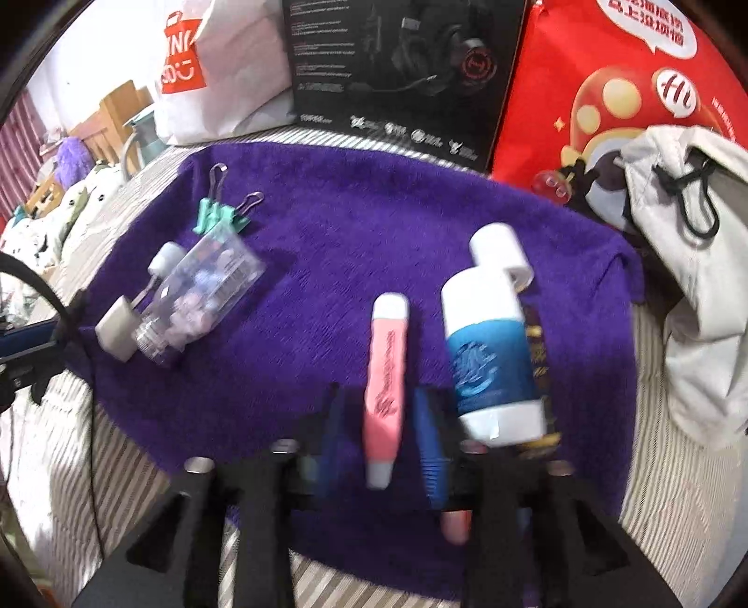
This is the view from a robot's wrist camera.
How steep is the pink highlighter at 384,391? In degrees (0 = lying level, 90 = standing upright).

3 degrees

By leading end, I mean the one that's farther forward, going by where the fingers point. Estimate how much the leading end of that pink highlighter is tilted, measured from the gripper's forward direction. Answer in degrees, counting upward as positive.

50

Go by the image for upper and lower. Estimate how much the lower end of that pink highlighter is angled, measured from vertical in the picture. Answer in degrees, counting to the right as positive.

-3

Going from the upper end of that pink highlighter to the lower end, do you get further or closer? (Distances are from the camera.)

closer

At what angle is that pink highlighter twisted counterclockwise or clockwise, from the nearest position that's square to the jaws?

4 degrees CW

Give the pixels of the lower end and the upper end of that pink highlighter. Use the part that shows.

379,489 and 390,292

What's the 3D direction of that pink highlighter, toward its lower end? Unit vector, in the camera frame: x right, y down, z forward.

(-0.07, 0.88, -0.47)

